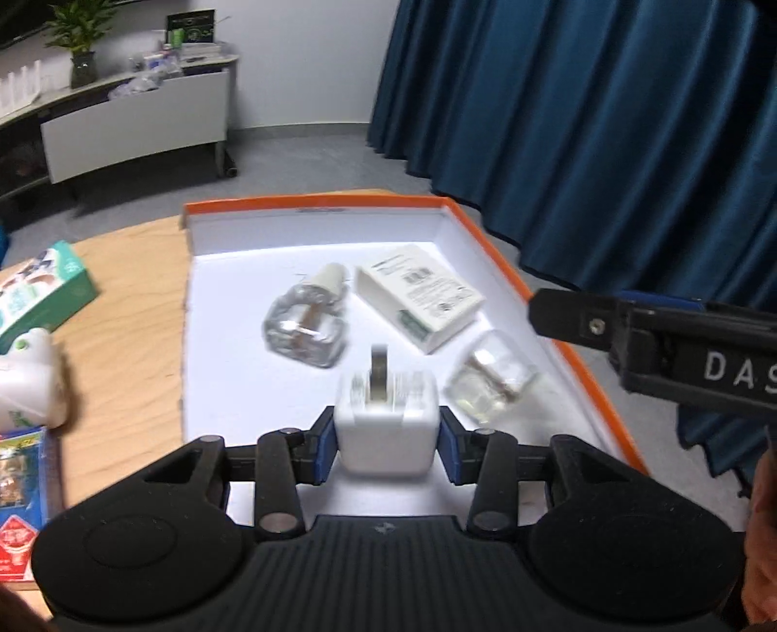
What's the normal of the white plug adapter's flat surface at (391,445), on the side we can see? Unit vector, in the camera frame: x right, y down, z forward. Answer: [-0.02, 0.56, -0.83]
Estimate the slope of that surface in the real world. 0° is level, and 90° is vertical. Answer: 78 deg
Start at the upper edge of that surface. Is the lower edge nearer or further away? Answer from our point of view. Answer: Further away
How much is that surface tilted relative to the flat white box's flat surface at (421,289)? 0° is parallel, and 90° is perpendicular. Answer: 79 deg
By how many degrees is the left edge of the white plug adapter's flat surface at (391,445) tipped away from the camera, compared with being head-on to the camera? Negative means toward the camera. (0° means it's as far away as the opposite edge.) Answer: 1
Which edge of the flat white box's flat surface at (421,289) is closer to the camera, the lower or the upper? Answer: Lower
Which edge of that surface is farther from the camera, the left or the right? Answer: Right
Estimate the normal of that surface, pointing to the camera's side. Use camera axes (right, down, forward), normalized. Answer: [0.19, -0.69, -0.70]
